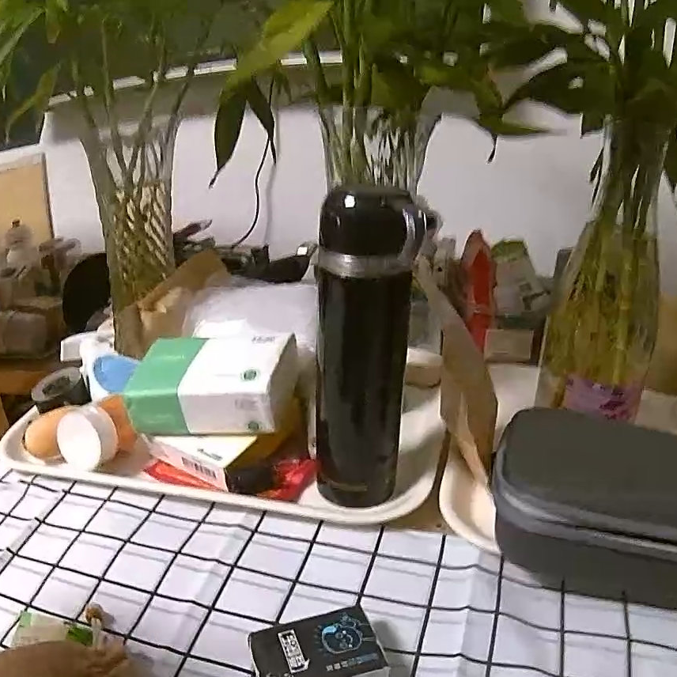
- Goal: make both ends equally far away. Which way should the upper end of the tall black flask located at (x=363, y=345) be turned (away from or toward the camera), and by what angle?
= turn it away from the camera by 27°
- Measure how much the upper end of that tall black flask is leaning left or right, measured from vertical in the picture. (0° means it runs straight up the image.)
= right by 3°
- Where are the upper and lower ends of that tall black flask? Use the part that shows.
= (x=373, y=186) and (x=355, y=506)
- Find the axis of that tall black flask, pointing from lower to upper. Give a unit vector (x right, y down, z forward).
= (0.02, -0.91, -0.42)
